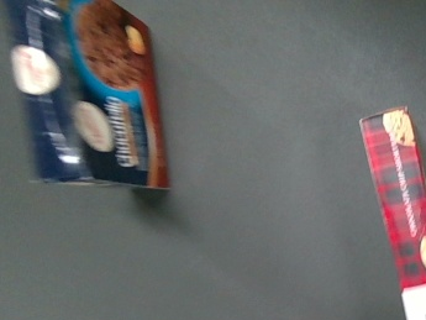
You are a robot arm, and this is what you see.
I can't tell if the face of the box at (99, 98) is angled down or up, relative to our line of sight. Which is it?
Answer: Up
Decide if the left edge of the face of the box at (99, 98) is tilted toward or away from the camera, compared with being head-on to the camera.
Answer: Toward the camera
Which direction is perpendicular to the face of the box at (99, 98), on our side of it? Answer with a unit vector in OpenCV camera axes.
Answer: x=0.89, y=-0.11, z=-0.44
